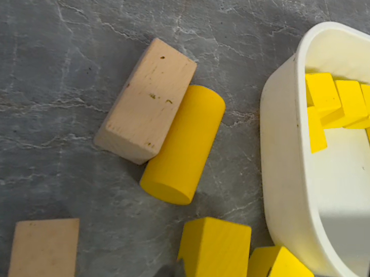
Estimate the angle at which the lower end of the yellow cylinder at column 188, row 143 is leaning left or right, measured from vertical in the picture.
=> 24° left
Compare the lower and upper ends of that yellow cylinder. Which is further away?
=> upper
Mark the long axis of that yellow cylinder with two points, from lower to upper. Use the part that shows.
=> column 162, row 200 and column 211, row 90
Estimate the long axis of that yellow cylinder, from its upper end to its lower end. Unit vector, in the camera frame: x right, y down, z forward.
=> (-0.39, 0.85, -0.37)
